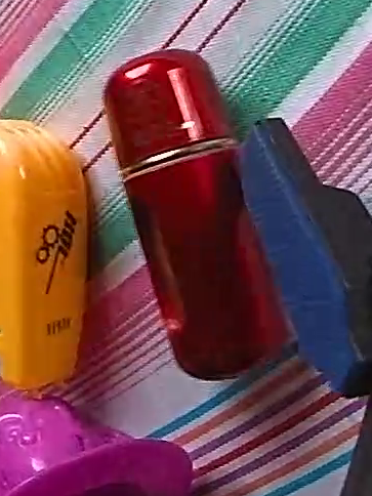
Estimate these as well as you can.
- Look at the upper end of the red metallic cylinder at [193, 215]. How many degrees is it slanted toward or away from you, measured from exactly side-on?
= 0°
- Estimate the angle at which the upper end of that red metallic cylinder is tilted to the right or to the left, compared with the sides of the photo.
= 14° left
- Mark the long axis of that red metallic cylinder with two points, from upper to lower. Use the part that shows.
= [152, 53] and [230, 377]
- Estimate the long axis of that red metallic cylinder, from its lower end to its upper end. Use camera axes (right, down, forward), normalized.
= (-0.23, -0.97, -0.04)
